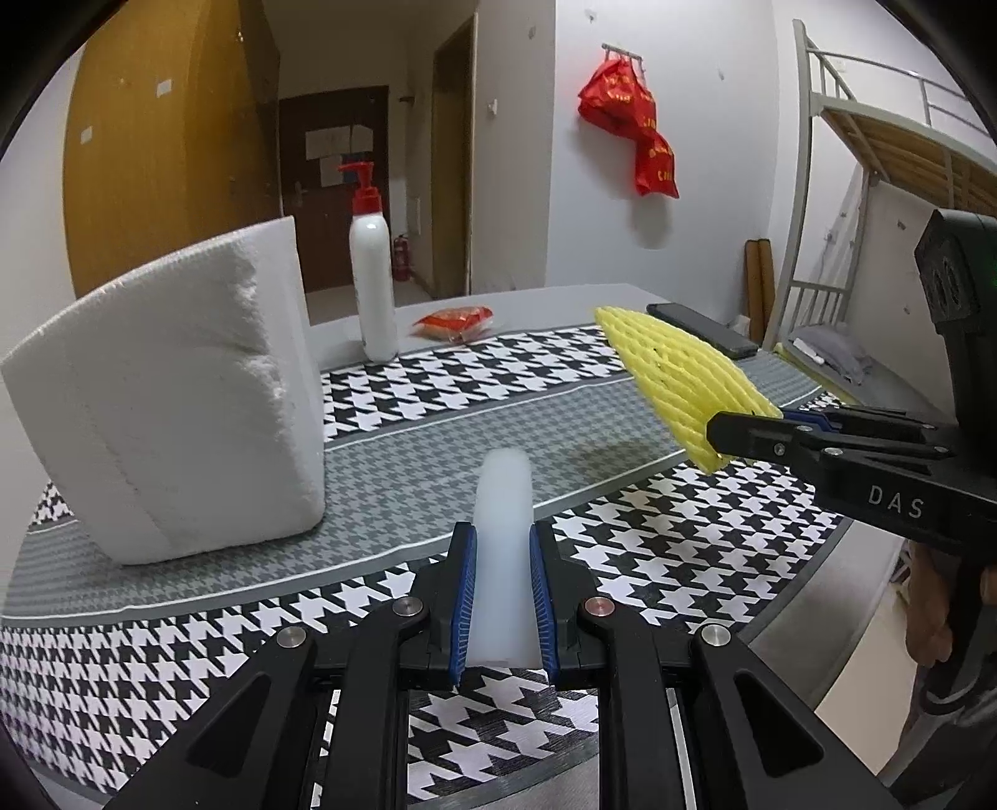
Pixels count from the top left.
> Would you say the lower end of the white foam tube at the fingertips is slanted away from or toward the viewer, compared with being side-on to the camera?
toward
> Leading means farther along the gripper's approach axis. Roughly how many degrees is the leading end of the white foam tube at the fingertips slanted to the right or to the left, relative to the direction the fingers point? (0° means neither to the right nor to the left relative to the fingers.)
right by 1 degree
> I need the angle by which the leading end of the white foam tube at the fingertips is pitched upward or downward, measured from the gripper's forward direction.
up by 25 degrees
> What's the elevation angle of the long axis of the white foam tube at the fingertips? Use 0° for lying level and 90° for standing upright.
3 degrees
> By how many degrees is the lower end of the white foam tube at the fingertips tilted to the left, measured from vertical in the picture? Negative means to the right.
0
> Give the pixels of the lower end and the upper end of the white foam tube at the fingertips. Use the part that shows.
(502, 669) and (503, 449)
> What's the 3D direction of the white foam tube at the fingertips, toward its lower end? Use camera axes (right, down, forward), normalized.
(-0.01, 0.59, -0.81)
